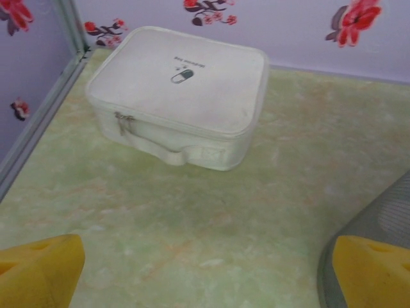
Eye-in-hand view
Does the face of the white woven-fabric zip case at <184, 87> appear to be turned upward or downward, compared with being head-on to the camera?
Up

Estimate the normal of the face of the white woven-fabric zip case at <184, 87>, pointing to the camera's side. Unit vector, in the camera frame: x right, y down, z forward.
(0.09, -0.57, -0.81)

